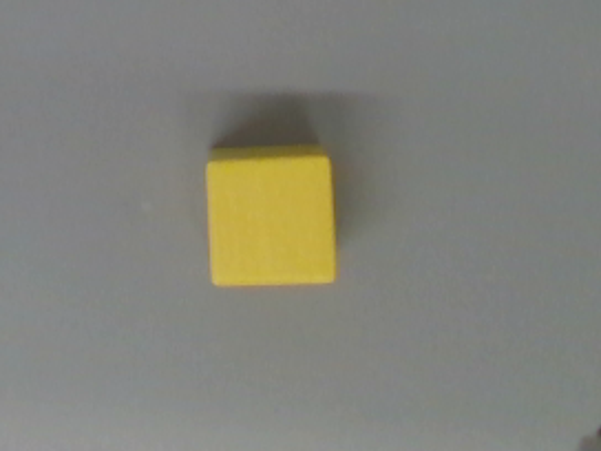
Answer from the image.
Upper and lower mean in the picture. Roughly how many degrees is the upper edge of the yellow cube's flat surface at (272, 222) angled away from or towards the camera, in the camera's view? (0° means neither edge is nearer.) towards the camera by 8°
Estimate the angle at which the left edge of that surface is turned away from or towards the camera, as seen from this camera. towards the camera by 3°
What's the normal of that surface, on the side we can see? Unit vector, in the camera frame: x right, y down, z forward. x=0.08, y=0.14, z=-0.99
